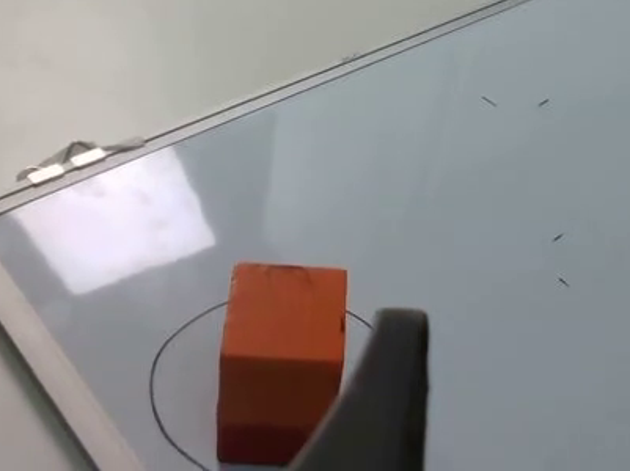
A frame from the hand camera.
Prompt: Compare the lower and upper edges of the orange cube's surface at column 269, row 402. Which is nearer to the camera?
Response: the upper edge

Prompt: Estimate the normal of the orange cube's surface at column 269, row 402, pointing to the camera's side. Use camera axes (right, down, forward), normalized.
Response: x=-0.06, y=0.77, z=-0.63

